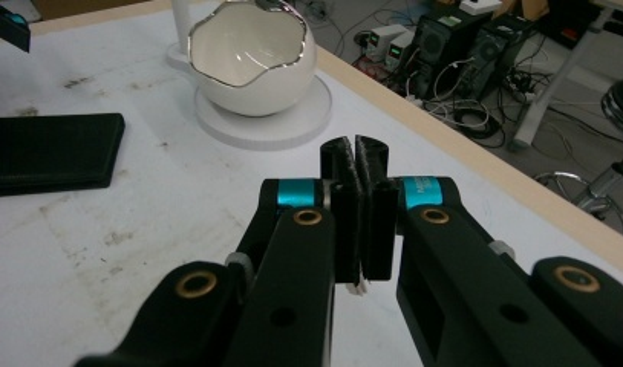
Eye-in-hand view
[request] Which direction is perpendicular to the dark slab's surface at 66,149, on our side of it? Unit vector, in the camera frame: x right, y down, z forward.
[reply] x=0.11, y=-0.64, z=-0.76
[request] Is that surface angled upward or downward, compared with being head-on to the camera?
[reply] Up
